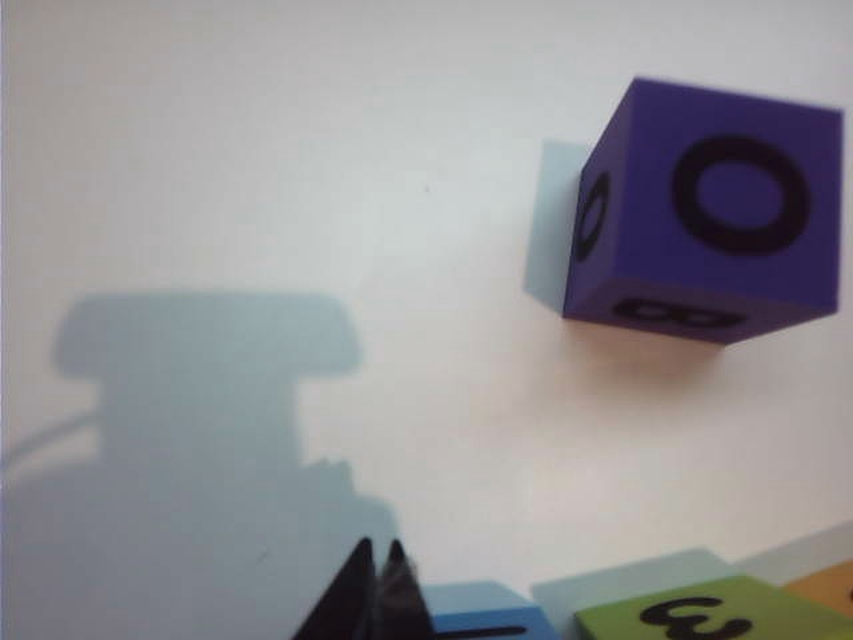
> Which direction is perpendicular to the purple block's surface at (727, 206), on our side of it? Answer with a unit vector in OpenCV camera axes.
(-0.04, -0.21, -0.98)
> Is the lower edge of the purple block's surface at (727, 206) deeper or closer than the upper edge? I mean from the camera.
closer
